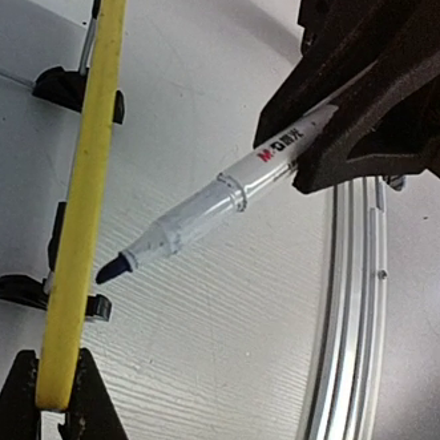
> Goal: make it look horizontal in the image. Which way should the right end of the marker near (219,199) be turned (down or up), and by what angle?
turn it 37 degrees down
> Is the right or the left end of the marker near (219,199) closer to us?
the left end
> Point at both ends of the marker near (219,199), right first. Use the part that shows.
(335,107) and (98,283)
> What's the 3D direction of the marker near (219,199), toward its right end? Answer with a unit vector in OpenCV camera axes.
x=0.72, y=-0.53, z=0.44
